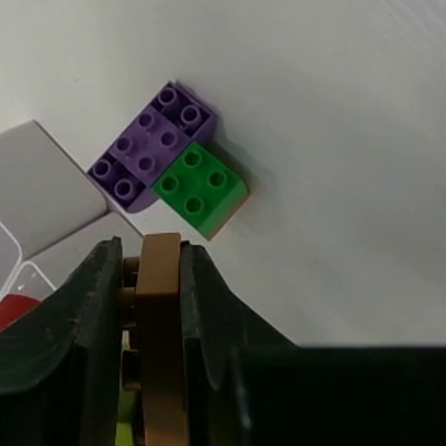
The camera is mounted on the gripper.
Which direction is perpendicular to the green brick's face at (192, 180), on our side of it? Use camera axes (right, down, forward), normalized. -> (-0.21, -0.16, -0.96)
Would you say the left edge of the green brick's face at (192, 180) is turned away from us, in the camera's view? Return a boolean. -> True
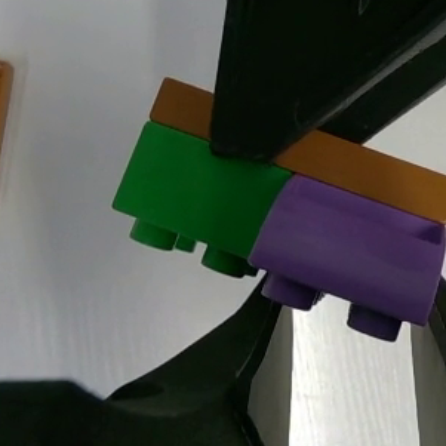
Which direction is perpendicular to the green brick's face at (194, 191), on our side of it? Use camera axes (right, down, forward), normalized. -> (-0.27, -0.01, -0.96)
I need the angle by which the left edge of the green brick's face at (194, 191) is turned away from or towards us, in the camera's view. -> 18° away
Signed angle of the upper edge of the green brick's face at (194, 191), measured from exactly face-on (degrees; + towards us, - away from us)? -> -4
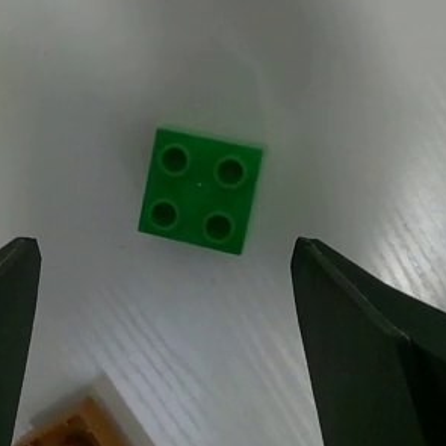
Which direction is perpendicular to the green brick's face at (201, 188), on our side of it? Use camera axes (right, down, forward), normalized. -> (-0.09, 0.16, -0.98)
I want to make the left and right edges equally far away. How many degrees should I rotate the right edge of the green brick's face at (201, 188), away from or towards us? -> Turn it 7° away from us
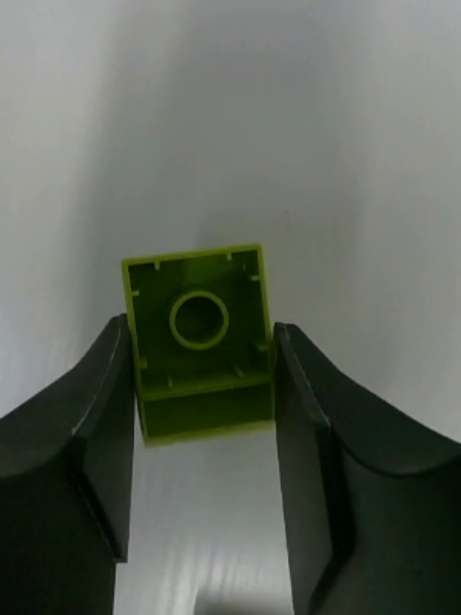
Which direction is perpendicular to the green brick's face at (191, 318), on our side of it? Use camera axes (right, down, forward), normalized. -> (0.11, 0.04, -0.99)
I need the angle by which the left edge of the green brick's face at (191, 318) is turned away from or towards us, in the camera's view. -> 3° towards
